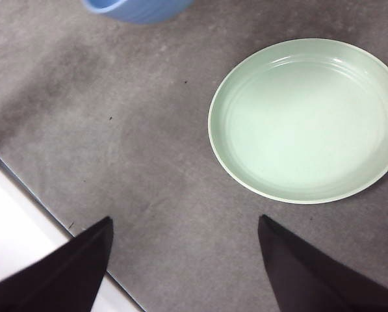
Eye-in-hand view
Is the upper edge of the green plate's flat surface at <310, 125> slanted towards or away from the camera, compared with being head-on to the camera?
Away from the camera.

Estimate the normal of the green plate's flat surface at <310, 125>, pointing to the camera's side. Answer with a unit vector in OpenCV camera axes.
[-0.27, -0.36, -0.89]

